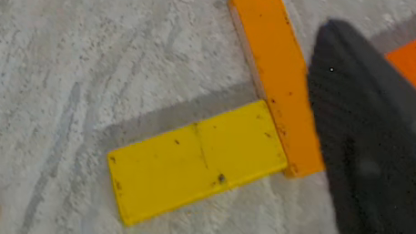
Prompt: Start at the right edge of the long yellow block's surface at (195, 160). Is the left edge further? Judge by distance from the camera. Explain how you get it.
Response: Normal (right, down, forward): x=0.19, y=-0.12, z=-0.98
Result: No.

